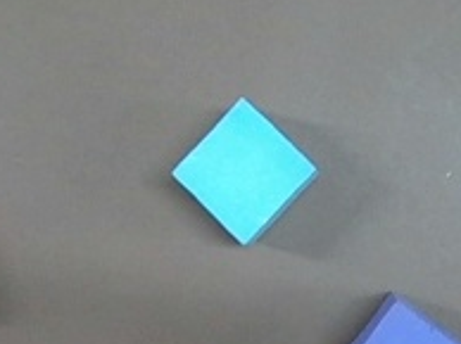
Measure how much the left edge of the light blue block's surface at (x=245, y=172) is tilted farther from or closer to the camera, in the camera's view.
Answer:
Farther by 7 degrees
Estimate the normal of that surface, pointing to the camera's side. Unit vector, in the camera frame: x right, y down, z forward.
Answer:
(-0.14, -0.04, -0.99)
